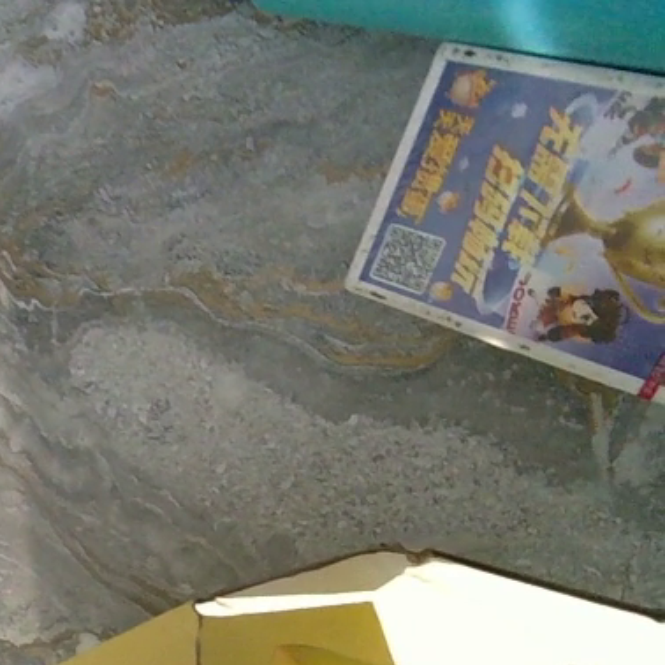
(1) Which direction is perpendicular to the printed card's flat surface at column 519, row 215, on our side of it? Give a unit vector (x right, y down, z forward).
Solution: (-0.28, 0.08, -0.96)
